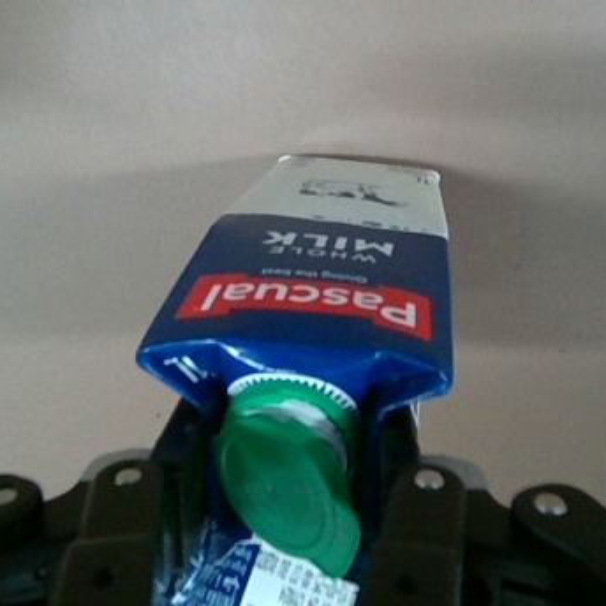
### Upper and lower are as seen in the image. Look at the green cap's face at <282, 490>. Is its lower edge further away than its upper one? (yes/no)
yes

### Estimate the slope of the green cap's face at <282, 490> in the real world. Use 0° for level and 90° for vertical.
18°

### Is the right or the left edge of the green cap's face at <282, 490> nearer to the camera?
the right edge

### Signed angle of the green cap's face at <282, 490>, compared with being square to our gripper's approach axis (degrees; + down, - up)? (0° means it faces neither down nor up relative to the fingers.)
6

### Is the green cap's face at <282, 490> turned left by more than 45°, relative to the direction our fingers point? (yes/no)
no

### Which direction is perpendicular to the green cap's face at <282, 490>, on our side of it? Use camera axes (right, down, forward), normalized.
x=-0.41, y=0.33, z=-0.85

